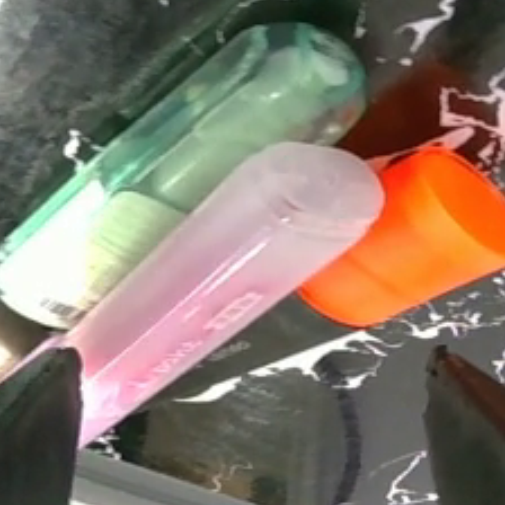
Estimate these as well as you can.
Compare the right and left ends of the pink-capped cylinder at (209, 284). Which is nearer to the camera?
The right end
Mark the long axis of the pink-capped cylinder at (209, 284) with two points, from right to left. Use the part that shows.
(359, 156) and (55, 416)
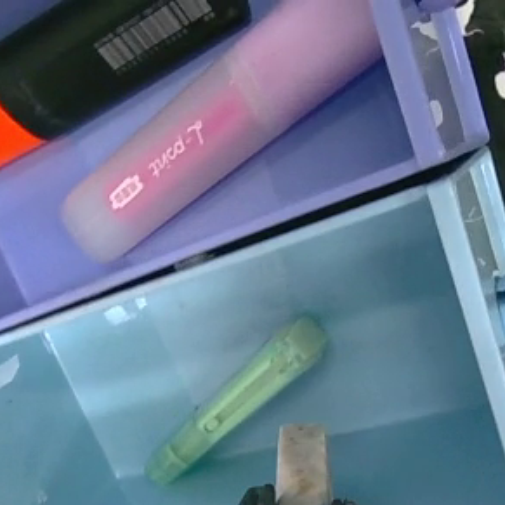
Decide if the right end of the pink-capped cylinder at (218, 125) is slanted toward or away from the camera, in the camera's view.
Toward the camera
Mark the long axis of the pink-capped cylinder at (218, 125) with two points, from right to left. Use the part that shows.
(369, 2) and (77, 241)
